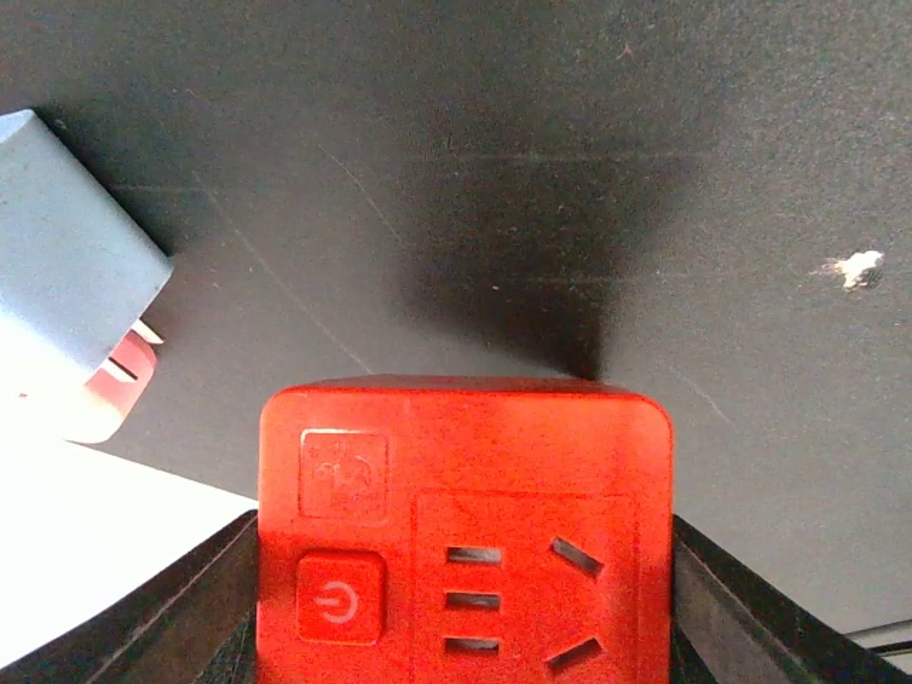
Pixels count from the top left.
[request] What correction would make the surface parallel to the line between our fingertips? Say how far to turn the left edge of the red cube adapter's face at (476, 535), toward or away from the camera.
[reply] Turn it toward the camera by 3°
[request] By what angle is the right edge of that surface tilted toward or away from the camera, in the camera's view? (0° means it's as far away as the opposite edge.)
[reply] Toward by 2°
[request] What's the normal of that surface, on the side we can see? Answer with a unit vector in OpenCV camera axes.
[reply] [-0.06, -0.03, -1.00]
